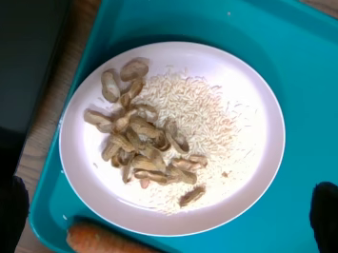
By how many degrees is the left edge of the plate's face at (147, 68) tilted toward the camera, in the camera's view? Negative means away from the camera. 0
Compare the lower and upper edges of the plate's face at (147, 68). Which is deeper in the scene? lower
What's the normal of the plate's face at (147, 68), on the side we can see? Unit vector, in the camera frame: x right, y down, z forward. x=0.07, y=0.47, z=-0.88
